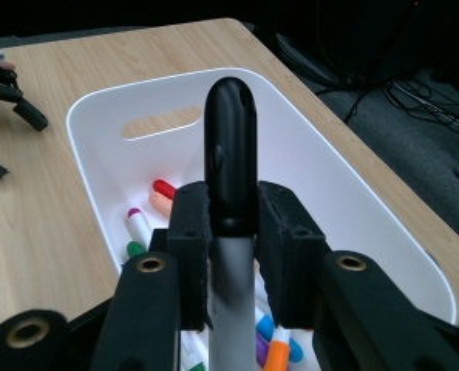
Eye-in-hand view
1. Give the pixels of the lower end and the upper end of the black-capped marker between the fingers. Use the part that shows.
column 232, row 237 and column 229, row 77
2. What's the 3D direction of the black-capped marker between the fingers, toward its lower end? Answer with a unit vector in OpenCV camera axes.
(0.02, 1.00, 0.00)
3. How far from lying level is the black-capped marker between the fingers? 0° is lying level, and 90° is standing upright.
35°
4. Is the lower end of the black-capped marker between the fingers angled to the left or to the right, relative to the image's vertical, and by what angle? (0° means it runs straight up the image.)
1° right
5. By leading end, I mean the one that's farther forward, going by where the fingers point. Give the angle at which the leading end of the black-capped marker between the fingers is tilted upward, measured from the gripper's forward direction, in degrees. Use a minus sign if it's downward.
72
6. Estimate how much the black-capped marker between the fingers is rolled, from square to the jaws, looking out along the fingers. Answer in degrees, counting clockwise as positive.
-2
